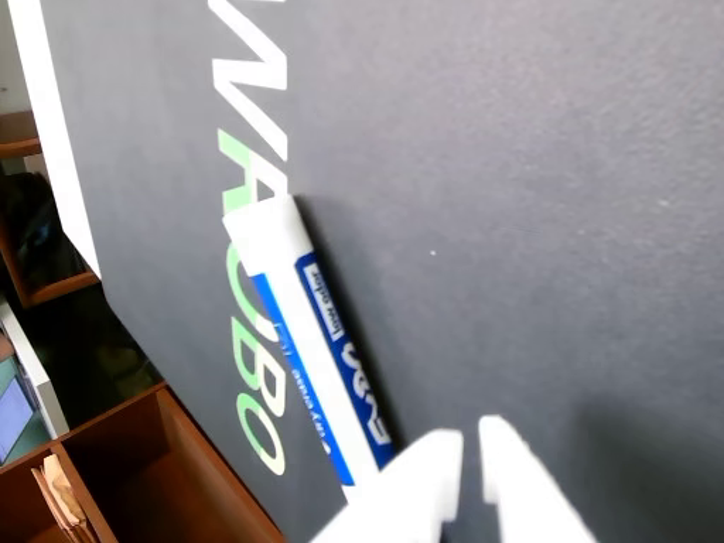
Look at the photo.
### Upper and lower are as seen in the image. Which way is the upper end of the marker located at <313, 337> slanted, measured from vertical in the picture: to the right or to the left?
to the left

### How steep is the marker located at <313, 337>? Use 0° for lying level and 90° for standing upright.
1 degree

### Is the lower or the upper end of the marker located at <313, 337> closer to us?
the upper end

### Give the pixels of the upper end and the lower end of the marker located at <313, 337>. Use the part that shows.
<257, 202> and <372, 482>

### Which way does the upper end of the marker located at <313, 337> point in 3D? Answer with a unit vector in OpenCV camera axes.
(-0.37, -0.92, -0.13)

